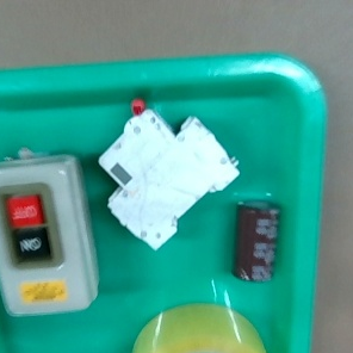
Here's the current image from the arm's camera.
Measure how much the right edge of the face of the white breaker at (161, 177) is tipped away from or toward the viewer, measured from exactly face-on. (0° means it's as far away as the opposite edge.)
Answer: 0 deg.
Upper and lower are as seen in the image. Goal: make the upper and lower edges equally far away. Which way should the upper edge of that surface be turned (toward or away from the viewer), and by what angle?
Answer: Turn it 3 deg away from the viewer.
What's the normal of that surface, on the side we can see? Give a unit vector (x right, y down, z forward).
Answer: [0.03, 0.05, -1.00]
